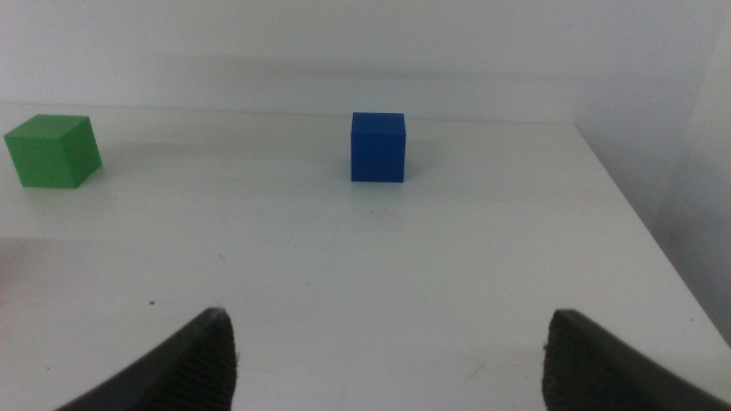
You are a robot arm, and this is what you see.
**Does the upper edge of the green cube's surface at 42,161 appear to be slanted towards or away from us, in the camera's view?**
towards

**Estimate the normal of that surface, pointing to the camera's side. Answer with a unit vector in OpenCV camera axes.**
(-0.03, 0.53, -0.85)

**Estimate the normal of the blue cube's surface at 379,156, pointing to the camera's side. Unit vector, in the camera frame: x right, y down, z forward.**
(-0.04, 0.61, -0.79)

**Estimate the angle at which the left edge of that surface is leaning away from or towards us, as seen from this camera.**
1° away

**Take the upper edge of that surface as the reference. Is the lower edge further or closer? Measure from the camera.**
further

